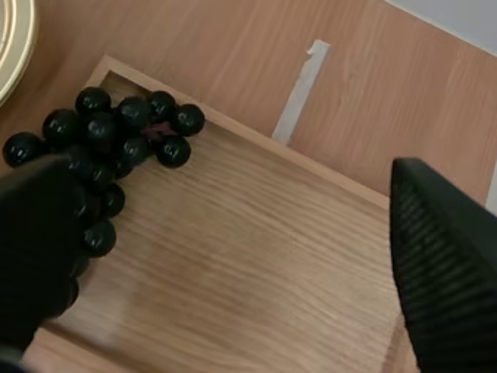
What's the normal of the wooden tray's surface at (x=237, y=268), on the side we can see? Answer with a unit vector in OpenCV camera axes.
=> [0.14, -0.12, -0.98]
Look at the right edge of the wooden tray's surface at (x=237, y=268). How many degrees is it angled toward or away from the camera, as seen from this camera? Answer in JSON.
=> {"direction": "away", "degrees": 7}
